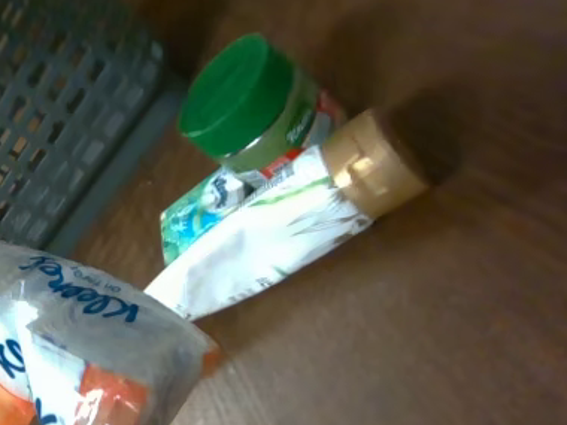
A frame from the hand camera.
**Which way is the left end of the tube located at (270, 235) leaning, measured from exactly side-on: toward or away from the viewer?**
away

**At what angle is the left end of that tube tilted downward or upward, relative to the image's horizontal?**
35 deg down

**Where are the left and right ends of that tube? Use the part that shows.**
(160, 313) and (400, 144)

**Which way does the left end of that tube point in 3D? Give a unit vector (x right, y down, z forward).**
[-0.74, 0.57, 0.37]

